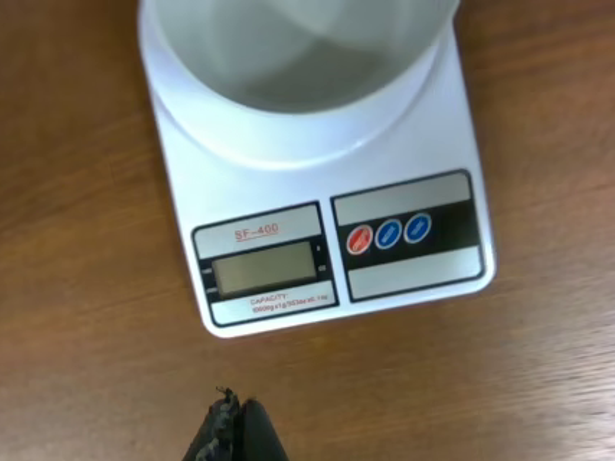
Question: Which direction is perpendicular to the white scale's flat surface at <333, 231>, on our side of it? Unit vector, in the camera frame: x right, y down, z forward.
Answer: x=0.01, y=0.08, z=-1.00

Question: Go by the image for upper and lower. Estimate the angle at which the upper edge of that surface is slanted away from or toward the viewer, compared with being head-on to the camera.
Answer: 5° toward

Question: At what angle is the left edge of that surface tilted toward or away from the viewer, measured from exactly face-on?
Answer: 4° toward

